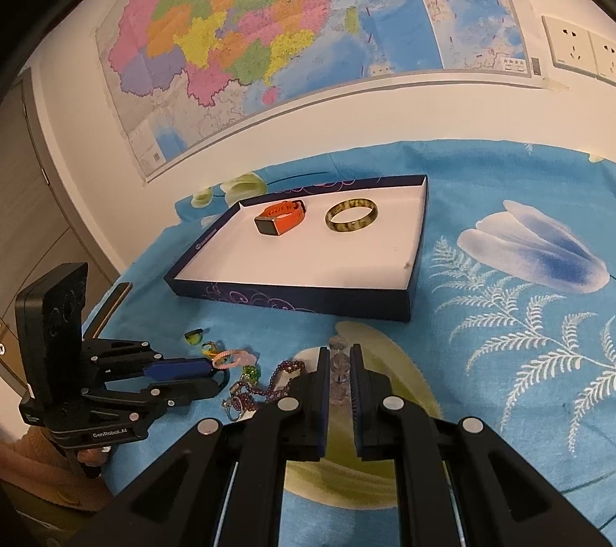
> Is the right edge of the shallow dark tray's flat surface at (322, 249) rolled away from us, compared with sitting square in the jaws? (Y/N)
N
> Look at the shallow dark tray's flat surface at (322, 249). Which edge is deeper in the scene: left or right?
the left edge
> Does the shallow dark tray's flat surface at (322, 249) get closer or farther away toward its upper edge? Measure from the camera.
farther away
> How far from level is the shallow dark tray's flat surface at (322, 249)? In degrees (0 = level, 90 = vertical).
1 degree
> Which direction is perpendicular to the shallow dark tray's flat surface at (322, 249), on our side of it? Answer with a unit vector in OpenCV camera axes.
x=-0.35, y=-0.71, z=-0.61
